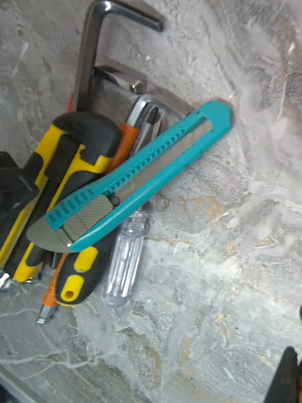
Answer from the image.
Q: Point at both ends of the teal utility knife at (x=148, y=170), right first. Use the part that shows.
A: (x=229, y=108) and (x=43, y=251)
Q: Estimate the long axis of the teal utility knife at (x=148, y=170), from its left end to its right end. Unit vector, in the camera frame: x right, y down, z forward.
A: (0.71, -0.61, -0.35)
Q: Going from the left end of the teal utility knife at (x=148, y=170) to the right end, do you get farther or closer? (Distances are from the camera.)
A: closer
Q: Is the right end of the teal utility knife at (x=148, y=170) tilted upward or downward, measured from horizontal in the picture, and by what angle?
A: up by 38 degrees
